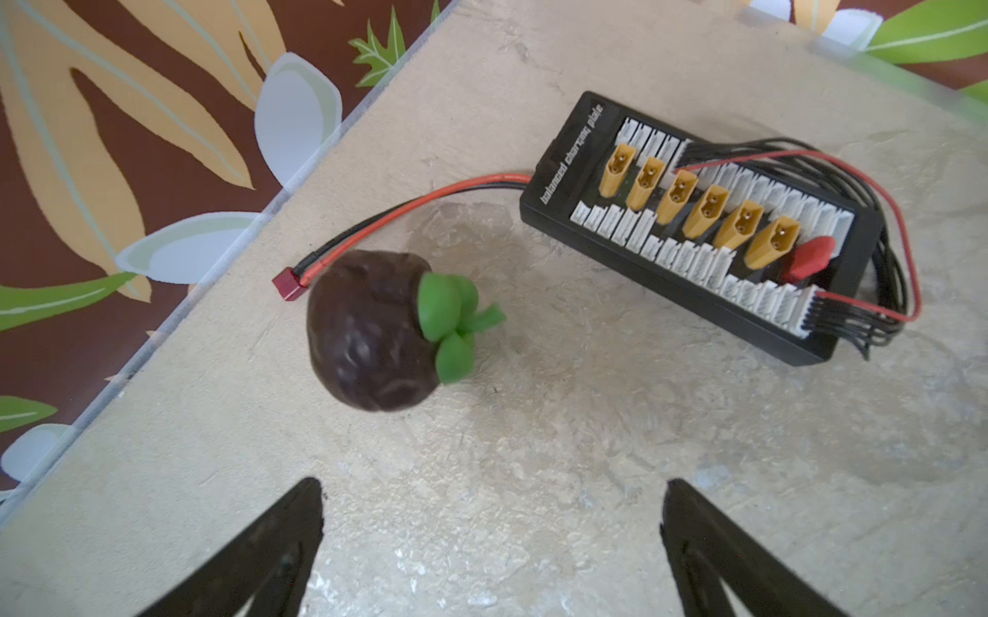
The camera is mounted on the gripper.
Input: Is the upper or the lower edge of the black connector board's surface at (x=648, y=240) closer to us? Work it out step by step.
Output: Normal (right, down, forward): (-0.11, -0.22, -0.97)
Result: Lower.
